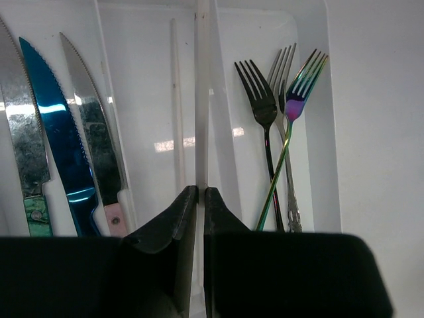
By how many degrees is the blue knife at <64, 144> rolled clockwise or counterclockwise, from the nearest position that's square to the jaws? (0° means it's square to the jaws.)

Counterclockwise by 16 deg.

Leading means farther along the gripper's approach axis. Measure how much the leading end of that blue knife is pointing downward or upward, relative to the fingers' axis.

Upward by 50 deg.

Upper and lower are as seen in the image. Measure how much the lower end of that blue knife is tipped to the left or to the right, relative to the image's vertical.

To the right by 18 deg.

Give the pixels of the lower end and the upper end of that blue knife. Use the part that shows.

<94, 237> and <30, 37>

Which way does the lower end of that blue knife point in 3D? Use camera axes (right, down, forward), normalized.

x=0.21, y=0.96, z=0.17

